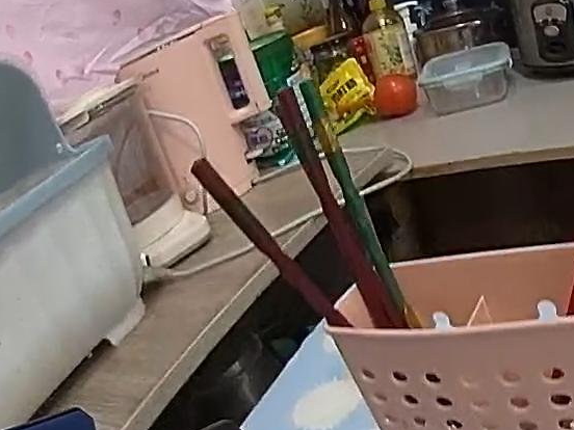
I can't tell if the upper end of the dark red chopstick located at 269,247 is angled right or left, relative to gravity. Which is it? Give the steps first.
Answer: Ends: upper 194,161; lower 347,330
Axis, lower to upper (right, down, forward): [-0.65, -0.71, -0.27]
Up: [-0.39, -0.87, -0.28]
Result: left
